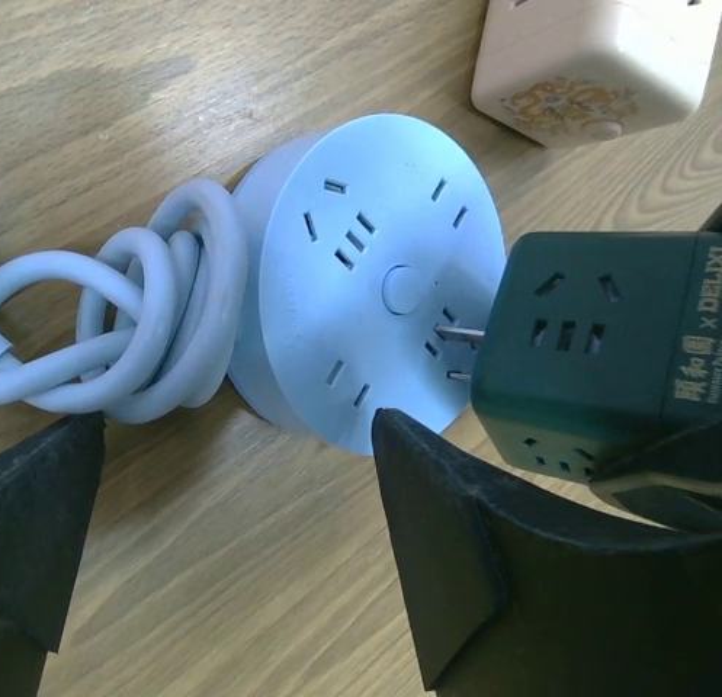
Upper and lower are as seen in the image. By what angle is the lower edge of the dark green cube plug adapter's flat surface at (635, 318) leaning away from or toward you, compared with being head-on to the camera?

30° toward.

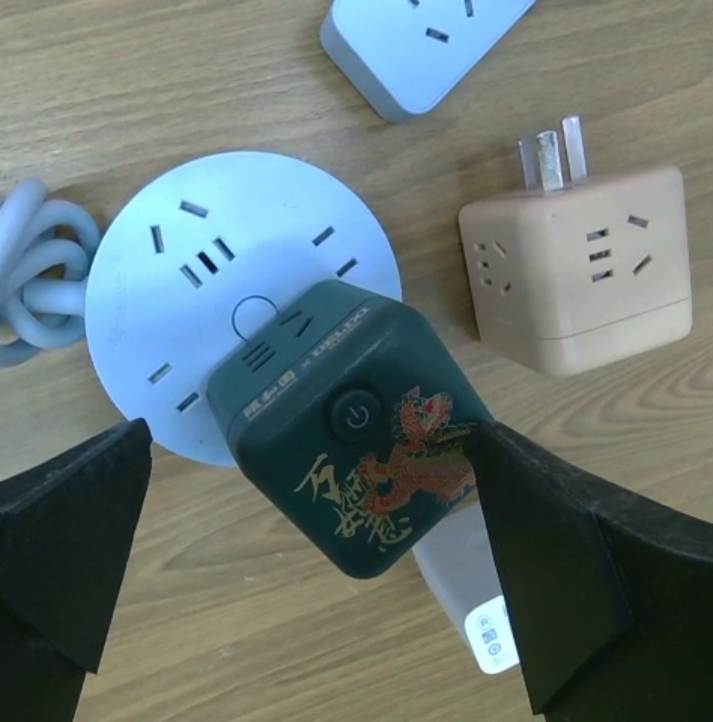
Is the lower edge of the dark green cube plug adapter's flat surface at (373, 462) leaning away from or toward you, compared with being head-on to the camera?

Away.

